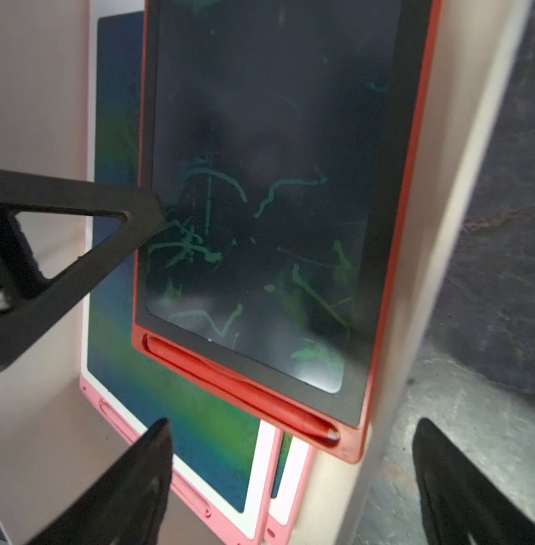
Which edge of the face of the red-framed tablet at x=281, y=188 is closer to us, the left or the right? Right
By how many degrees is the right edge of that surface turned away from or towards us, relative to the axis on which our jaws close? Towards by 30 degrees
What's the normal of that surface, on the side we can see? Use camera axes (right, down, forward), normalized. x=-0.56, y=0.09, z=-0.82
